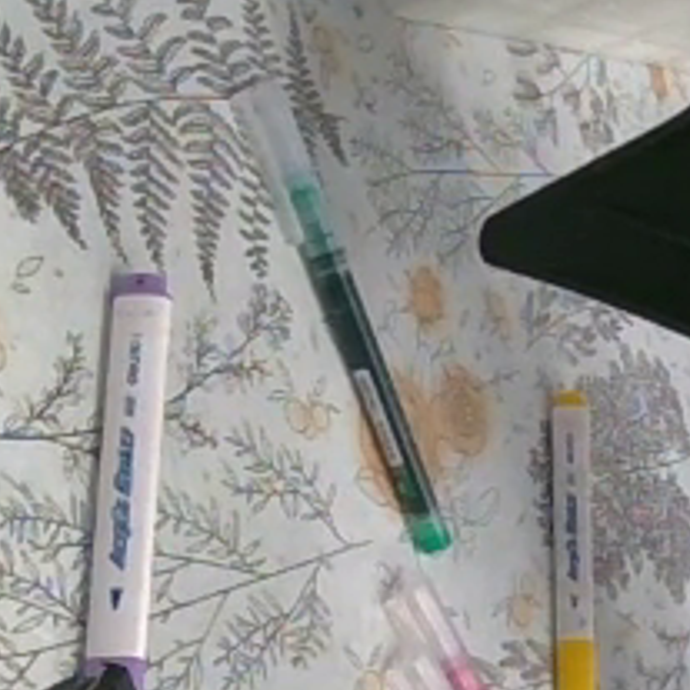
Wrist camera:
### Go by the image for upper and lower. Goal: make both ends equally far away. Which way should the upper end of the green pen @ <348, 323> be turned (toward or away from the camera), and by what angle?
0°

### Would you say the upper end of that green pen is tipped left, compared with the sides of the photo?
Yep

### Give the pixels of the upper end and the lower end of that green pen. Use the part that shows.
<252, 83> and <438, 551>

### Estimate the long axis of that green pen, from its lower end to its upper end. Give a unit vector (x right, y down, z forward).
(-0.36, -0.93, -0.02)

